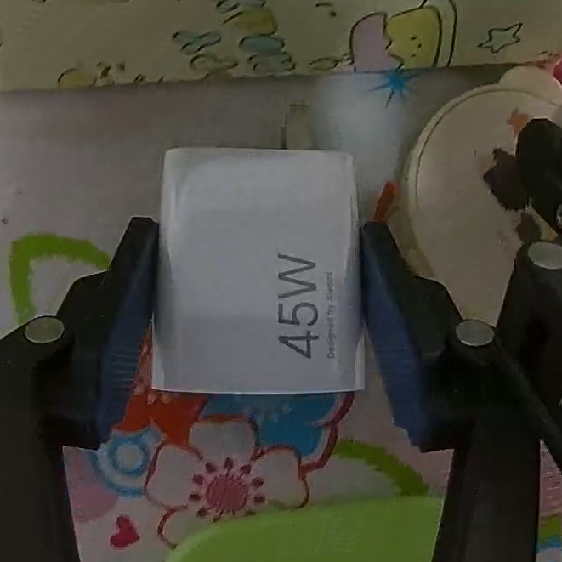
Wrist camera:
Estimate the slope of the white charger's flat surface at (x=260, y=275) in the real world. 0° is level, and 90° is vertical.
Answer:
4°
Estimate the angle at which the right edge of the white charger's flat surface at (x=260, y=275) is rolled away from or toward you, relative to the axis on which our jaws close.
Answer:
toward by 2°
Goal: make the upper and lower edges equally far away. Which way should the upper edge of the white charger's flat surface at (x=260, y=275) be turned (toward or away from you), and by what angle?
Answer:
turn it toward me by 9°
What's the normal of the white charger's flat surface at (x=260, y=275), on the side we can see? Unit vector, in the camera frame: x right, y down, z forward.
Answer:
[0.02, -0.14, -0.99]
